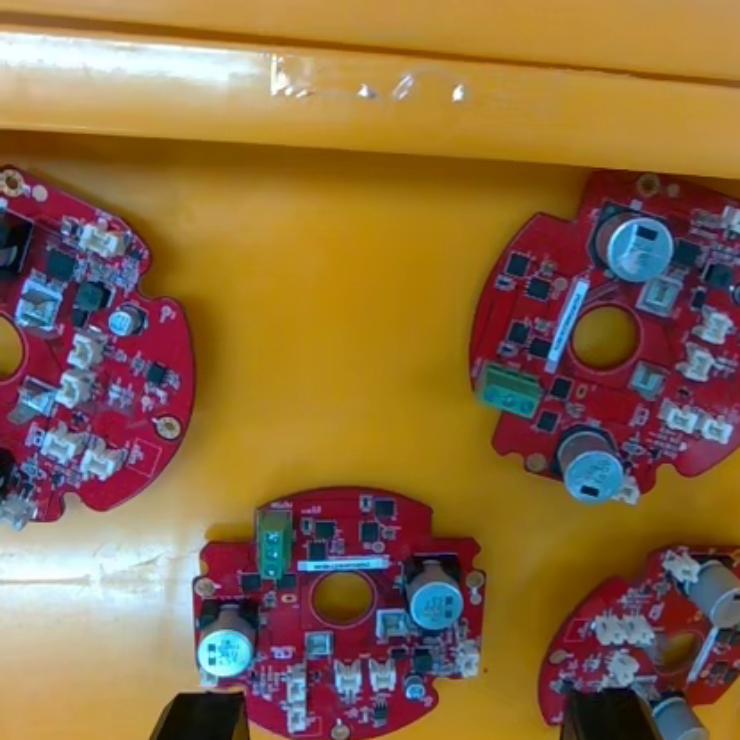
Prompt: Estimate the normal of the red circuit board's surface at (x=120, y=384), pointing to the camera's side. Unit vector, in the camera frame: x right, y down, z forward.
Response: (-0.06, 0.30, -0.95)

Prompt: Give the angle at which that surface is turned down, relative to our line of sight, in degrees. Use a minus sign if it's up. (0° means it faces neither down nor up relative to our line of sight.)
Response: 20

